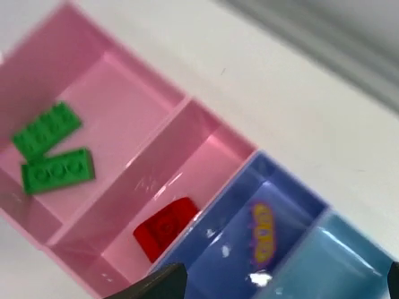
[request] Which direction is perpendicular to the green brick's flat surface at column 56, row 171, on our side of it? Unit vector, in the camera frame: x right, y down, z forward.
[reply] (-0.25, -0.37, -0.90)
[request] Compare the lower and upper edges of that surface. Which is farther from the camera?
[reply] the upper edge
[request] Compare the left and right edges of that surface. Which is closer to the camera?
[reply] the right edge
